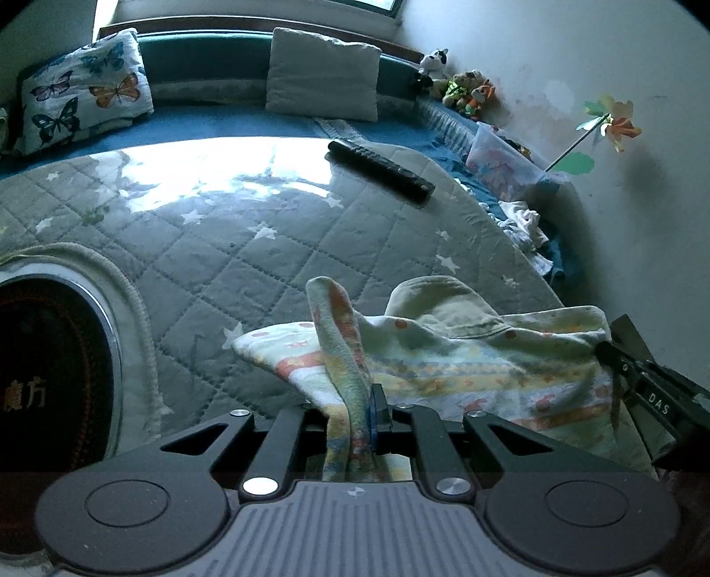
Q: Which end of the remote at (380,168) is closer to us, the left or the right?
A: right
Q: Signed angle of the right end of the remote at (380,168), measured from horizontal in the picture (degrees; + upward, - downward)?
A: -29
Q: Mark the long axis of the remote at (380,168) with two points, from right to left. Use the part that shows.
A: (429,197) and (329,142)
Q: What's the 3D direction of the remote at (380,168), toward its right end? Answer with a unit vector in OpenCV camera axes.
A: [0.82, 0.55, -0.16]
